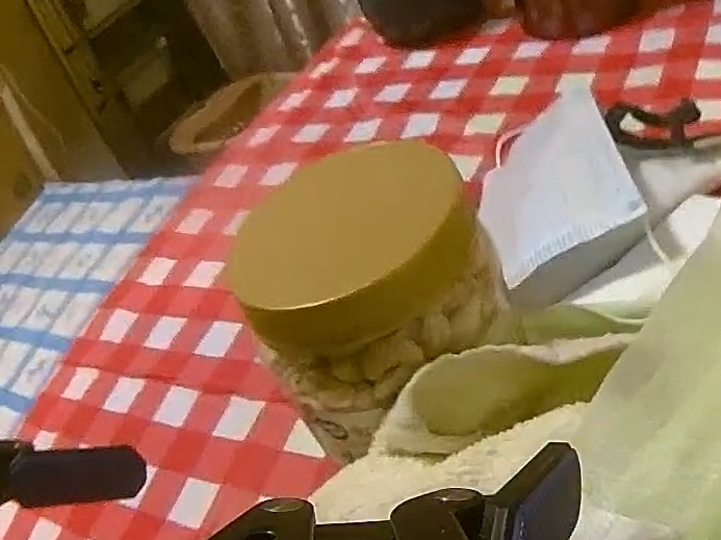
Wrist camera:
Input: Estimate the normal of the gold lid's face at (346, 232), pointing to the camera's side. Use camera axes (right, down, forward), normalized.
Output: [-0.39, -0.73, -0.57]
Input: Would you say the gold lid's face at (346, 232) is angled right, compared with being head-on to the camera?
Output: no
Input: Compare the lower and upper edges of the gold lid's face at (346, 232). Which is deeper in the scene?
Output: upper
